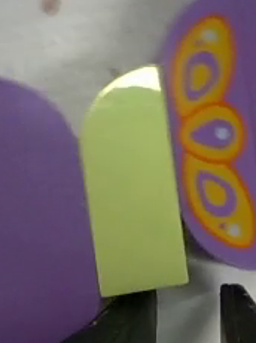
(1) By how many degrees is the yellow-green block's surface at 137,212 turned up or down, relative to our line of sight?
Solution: Up by 2 degrees
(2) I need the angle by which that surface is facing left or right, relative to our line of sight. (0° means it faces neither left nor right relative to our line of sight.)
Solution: Right by 3 degrees
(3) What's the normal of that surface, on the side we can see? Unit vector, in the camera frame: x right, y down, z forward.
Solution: [0.04, -0.10, -0.99]
